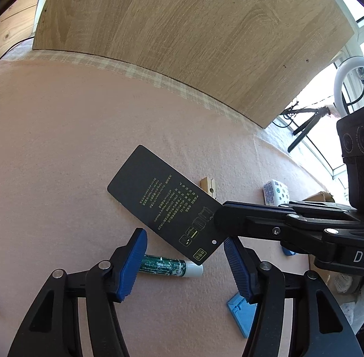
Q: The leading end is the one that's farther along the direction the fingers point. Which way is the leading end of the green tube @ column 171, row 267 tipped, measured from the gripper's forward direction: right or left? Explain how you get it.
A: Ends: right column 203, row 271; left column 140, row 262
Axis, left to right (right, down, forward): [0.84, 0.37, 0.40]
Fingers: [0.01, -0.21, 0.98]
Result: right
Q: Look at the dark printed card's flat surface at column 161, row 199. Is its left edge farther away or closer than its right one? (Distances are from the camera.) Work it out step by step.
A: Normal (right, down, forward): [-0.29, 0.00, -0.96]
Result: farther away
